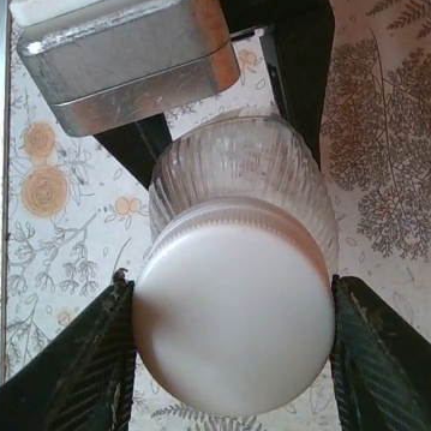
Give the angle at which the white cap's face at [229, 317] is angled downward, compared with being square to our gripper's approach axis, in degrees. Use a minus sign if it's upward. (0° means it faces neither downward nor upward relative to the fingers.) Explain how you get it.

Normal (right, down, forward): x=-0.07, y=0.26, z=-0.96
Fingers: x=0.01, y=-0.58, z=0.82
Result: -20

